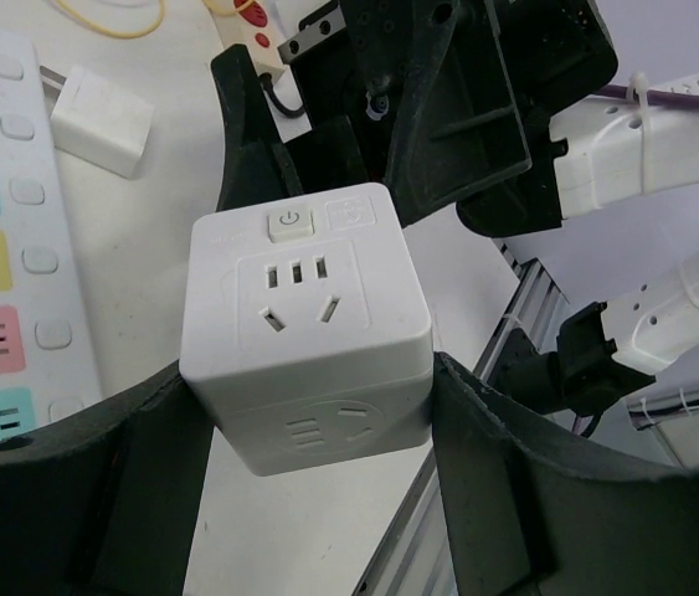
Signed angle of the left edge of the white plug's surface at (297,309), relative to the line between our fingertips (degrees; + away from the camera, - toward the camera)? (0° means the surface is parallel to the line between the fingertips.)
7
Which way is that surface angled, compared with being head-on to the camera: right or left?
Left
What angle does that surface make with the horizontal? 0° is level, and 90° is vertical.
47 degrees
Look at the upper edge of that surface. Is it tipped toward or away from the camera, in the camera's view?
Away from the camera
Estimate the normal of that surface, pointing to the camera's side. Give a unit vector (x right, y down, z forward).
[-0.12, -0.63, -0.77]
